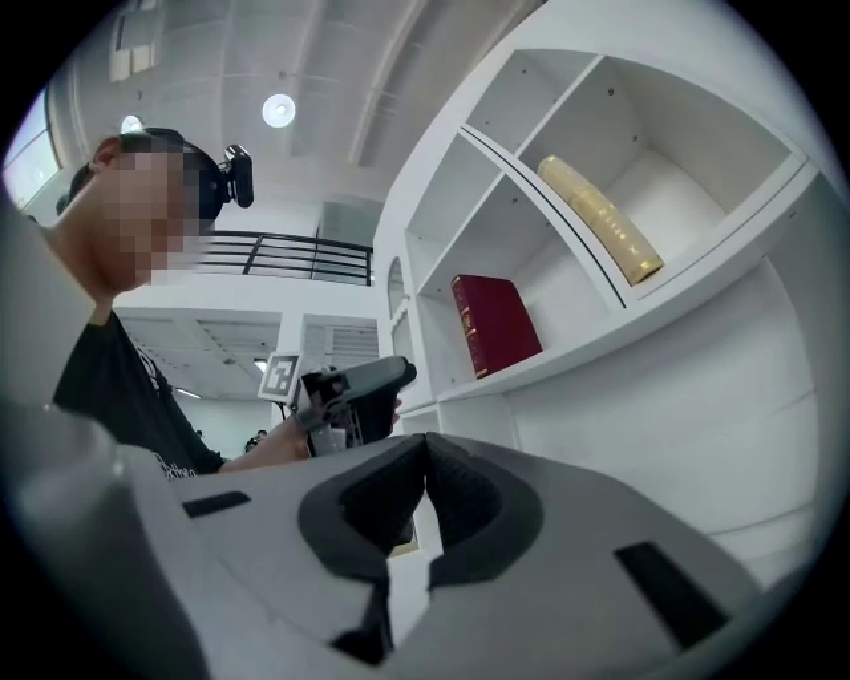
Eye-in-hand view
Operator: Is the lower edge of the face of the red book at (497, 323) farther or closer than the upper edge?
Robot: Closer.
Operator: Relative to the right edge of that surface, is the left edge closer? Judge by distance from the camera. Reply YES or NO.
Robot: YES
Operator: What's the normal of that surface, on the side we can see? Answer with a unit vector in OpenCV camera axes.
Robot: [0.24, -0.41, -0.88]
